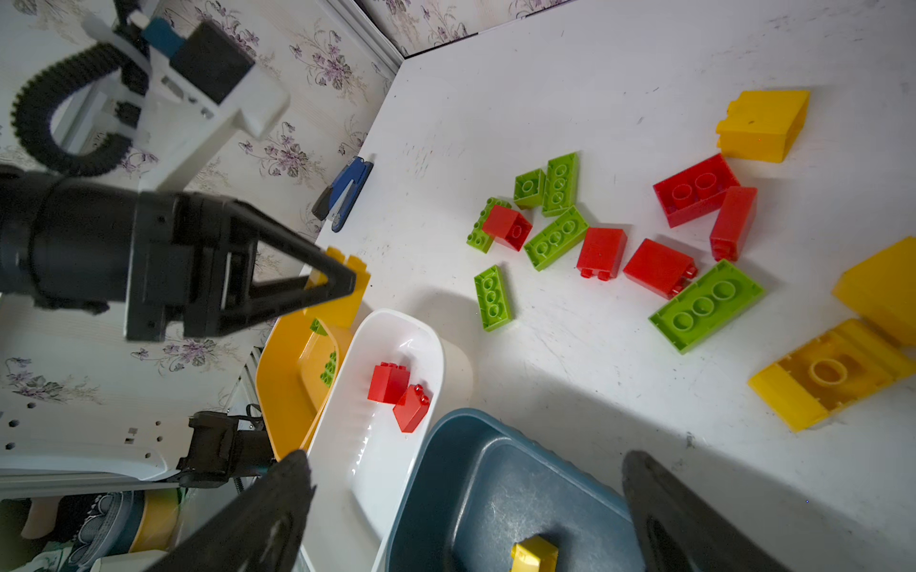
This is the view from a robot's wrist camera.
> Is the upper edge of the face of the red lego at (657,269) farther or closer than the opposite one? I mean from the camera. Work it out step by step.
Normal (right, down, forward): x=-0.62, y=-0.34, z=-0.71
Result: Farther
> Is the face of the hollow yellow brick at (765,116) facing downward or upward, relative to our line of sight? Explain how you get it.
Normal (right, down, forward): x=-0.65, y=-0.33, z=-0.69
Result: Upward
